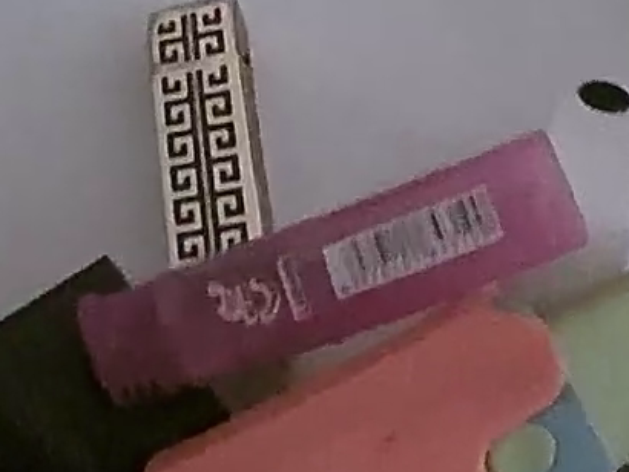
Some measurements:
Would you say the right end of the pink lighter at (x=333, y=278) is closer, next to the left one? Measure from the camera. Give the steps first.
Ends: right (x=573, y=187); left (x=89, y=358)
Axis, left to right (right, down, forward): x=0.93, y=-0.34, z=-0.15
Result: yes
